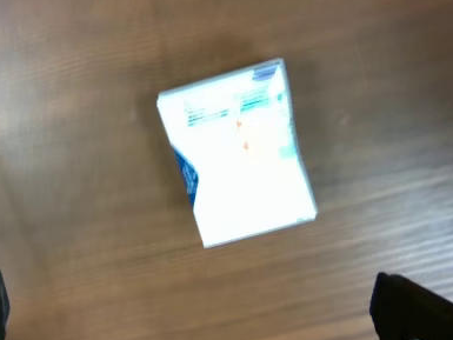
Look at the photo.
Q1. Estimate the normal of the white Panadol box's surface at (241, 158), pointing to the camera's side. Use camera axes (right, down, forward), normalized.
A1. (0.06, 0.33, -0.94)

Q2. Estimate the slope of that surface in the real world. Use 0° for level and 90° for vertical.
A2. 3 degrees

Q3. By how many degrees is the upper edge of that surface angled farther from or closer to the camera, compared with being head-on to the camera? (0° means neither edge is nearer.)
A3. closer to the camera by 18 degrees

